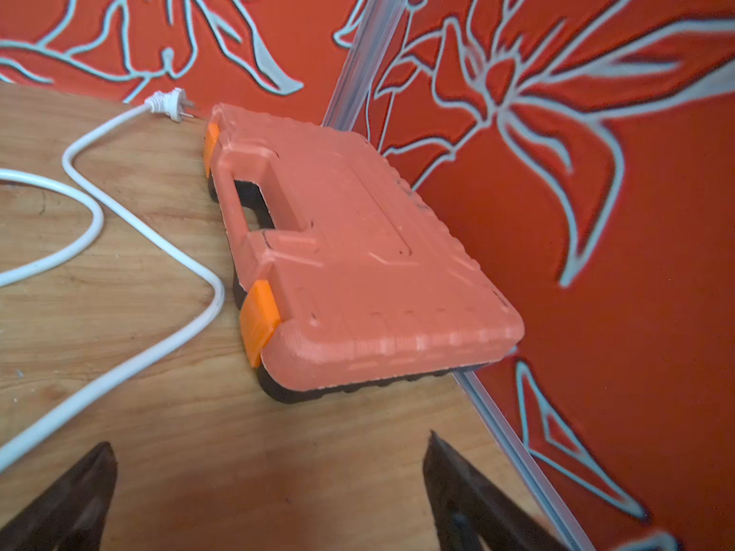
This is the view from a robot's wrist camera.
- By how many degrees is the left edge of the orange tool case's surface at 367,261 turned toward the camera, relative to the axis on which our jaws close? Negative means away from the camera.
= 16
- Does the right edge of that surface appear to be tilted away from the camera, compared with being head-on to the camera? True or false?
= true
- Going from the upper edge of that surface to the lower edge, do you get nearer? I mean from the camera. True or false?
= true
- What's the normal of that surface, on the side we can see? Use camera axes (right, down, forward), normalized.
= (0.47, -0.68, -0.57)
